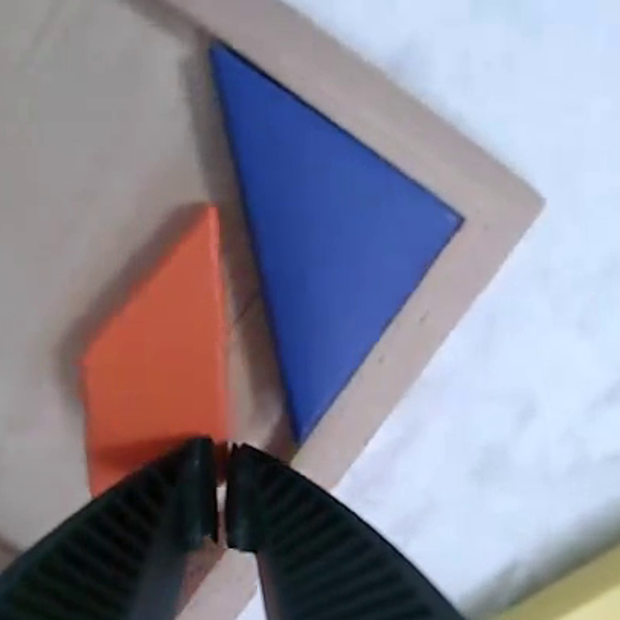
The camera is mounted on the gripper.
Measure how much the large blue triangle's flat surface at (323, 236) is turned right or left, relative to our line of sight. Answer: right by 7°
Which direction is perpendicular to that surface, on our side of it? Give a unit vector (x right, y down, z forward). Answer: (0.10, 0.17, -0.98)
